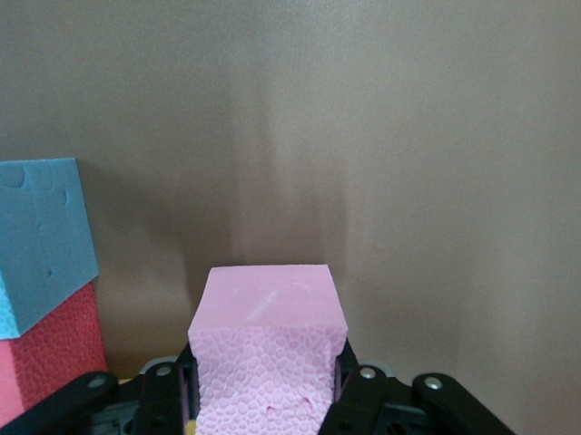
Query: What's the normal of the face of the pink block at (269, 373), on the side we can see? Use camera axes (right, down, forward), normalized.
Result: (0.05, 0.23, -0.97)
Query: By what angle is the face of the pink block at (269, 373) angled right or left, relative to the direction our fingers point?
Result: 3° right
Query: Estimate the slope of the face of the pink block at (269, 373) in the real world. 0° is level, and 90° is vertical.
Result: 1°
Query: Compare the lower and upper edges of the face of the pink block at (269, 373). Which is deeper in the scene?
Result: the lower edge
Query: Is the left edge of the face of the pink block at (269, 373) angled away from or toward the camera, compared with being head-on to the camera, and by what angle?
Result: 0°
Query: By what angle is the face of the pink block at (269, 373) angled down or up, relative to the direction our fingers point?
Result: 9° down
